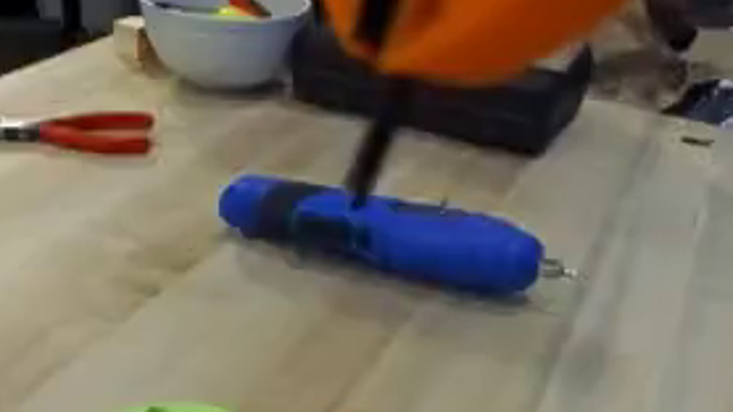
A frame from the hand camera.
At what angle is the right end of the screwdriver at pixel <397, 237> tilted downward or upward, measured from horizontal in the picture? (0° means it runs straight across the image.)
down by 13°
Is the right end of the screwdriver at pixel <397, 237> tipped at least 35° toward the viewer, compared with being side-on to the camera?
no
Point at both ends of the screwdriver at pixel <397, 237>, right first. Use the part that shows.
<575, 278> and <220, 197>
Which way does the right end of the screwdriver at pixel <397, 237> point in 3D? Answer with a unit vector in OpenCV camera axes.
(0.93, 0.20, -0.29)
